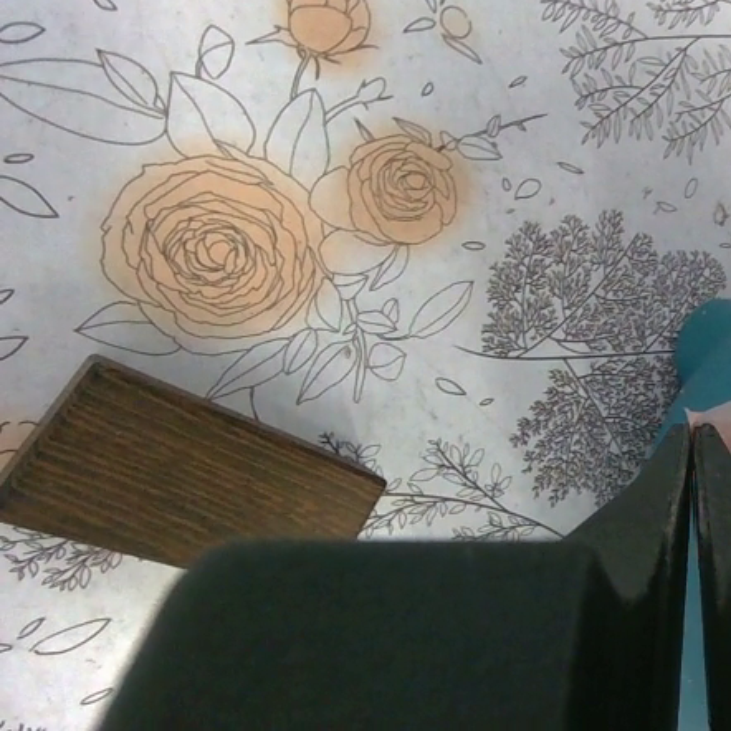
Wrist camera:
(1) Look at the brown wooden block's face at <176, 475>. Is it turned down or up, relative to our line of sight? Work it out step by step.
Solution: Normal (right, down, forward): (0.29, 0.16, -0.95)
Result: Down.
